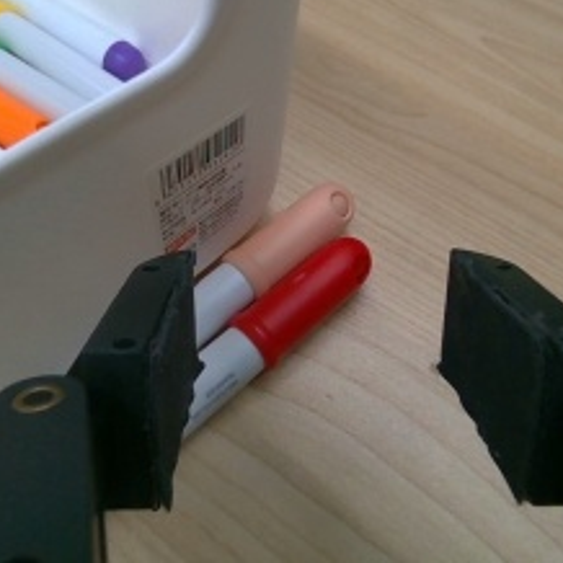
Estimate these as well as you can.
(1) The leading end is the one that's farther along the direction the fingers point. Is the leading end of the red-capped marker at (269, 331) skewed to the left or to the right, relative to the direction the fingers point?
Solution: Right
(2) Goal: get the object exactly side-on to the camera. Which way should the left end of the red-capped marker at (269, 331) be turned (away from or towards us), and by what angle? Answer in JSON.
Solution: {"turn": "away", "degrees": 20}
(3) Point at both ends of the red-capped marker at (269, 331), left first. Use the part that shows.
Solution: (173, 422) and (362, 243)
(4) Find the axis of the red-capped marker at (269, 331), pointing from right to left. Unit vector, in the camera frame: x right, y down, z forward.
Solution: (-0.68, 0.62, -0.39)
